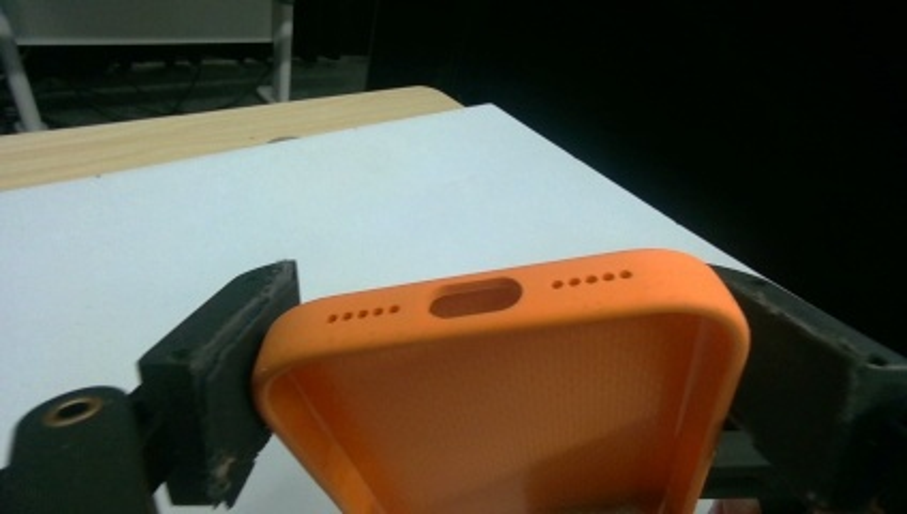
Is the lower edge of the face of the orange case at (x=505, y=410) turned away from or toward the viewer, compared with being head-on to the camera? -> Away from the viewer
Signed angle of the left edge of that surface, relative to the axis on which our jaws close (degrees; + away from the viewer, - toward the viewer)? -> 0
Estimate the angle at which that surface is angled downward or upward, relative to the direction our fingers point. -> Downward by 22°
